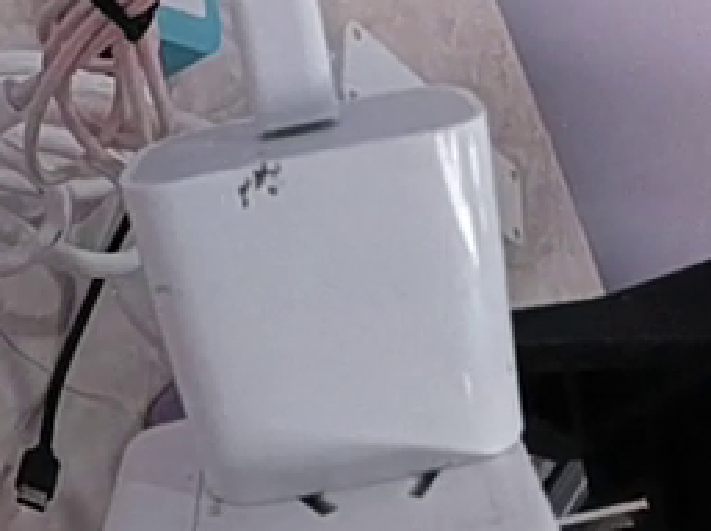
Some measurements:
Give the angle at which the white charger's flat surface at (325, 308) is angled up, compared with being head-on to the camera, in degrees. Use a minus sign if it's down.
-20
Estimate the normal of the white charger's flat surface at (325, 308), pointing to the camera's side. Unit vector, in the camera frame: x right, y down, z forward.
[0.01, 0.30, -0.95]
